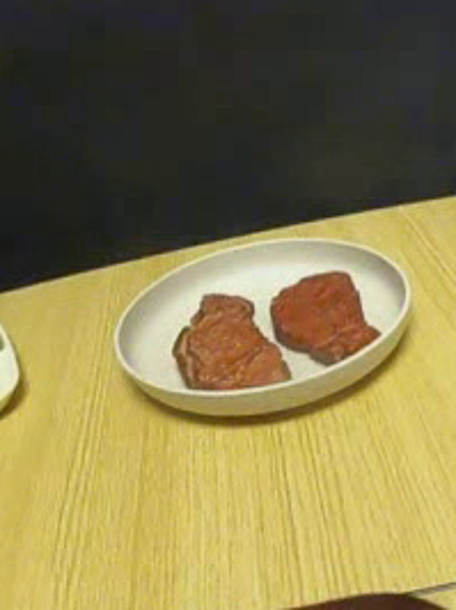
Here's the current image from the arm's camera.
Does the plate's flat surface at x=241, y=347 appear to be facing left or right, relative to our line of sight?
Left.
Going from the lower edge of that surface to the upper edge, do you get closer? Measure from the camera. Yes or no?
No.
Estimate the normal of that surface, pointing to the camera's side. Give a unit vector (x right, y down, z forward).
x=-0.26, y=-0.81, z=-0.52
